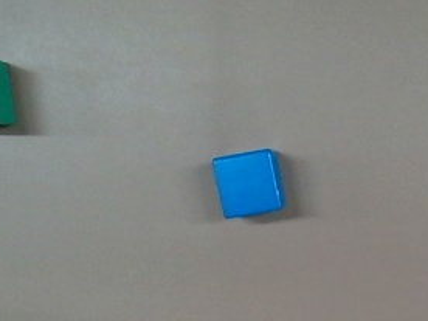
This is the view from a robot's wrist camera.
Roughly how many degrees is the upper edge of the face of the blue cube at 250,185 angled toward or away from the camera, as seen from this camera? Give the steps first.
Normal (right, down, forward): (-0.19, 0.05, -0.98)
Result: Toward by 5°.
